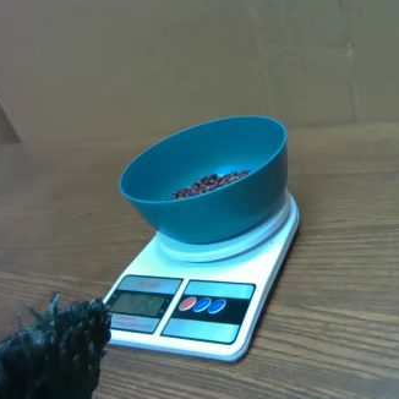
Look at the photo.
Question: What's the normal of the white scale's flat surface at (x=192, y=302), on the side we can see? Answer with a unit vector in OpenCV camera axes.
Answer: (-0.37, -0.75, -0.55)

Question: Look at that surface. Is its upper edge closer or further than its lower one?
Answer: Further.

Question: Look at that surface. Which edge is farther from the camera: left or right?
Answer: Left.

